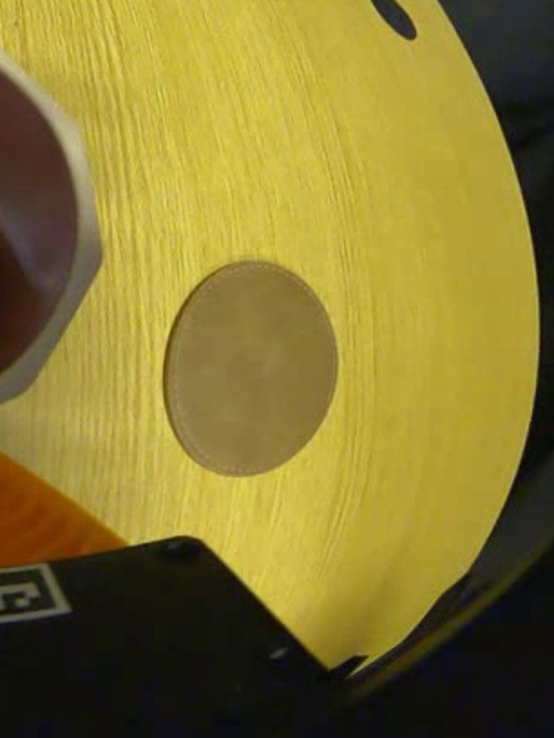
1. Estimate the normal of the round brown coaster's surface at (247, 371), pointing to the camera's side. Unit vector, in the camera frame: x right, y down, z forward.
(0.69, -0.02, -0.72)
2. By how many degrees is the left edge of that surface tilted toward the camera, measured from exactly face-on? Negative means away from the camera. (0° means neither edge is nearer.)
41
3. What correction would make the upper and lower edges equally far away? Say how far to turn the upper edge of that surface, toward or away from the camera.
Turn it 1 degree toward the camera.
